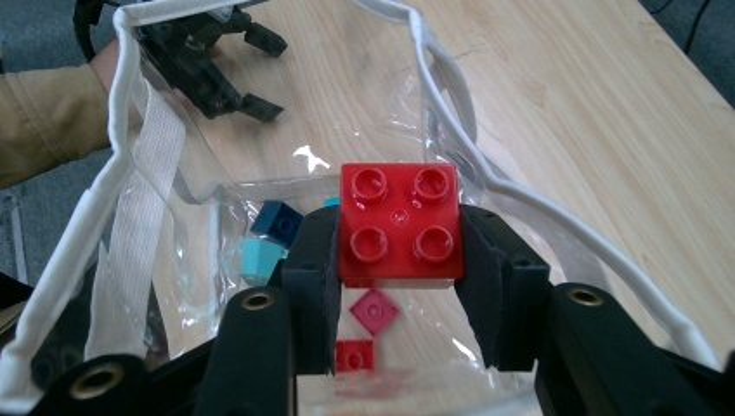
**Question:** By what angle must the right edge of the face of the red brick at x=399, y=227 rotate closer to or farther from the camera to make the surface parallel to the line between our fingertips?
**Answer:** turn it 1 degree farther from the camera

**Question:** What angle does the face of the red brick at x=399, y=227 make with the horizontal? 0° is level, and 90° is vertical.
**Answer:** 2 degrees

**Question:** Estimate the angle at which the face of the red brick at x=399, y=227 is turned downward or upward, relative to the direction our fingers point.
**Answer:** 36 degrees upward

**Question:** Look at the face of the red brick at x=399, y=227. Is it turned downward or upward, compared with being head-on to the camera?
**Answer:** upward

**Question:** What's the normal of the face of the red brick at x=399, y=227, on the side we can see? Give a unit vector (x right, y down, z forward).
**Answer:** [-0.01, -0.31, -0.95]

